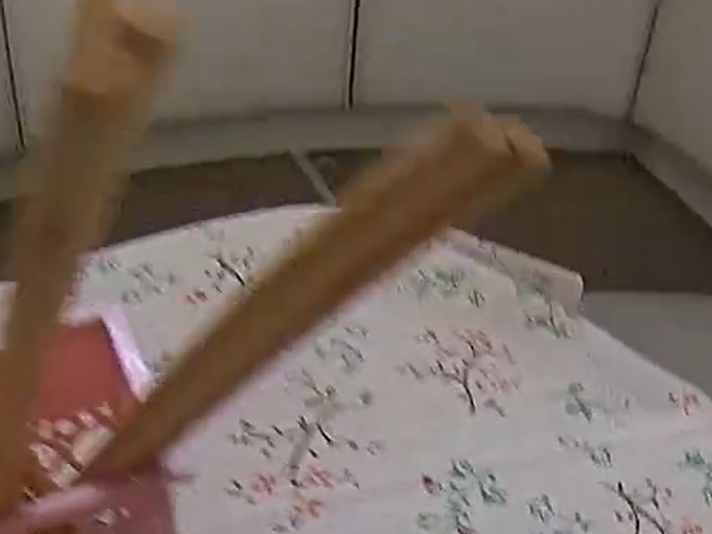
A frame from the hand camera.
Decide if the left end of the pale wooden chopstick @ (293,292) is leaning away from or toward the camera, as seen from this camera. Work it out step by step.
Ends: left (99,483); right (505,125)
Axis, right to left (right, down, forward): [-0.60, 0.53, 0.60]
Result: away
